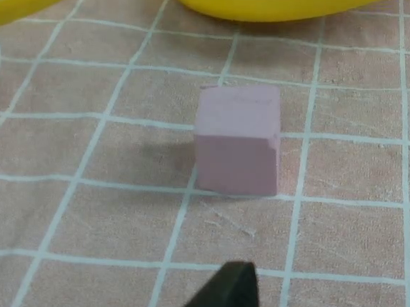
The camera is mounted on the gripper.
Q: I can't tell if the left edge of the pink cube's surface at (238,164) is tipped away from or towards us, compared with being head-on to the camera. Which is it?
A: Away.
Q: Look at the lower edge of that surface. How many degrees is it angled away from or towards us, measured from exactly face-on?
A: Away by 46 degrees.
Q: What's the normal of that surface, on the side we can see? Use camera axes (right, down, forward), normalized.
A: x=-0.18, y=0.70, z=-0.69
